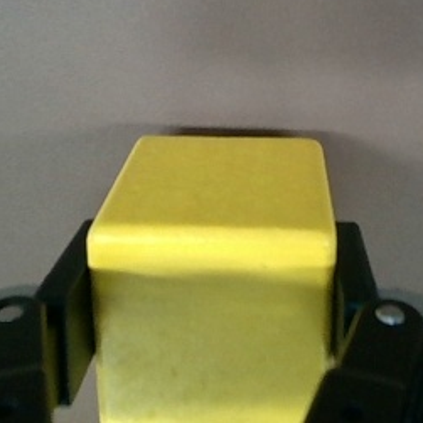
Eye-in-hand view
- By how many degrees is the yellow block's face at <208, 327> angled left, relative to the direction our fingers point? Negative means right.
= -1
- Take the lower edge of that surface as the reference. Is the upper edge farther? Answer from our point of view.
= No.
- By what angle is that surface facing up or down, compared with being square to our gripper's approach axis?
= Down by 1 deg.
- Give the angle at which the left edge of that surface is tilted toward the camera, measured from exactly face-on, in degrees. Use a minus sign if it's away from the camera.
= -4
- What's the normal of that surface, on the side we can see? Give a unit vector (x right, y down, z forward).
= x=-0.06, y=0.40, z=-0.91
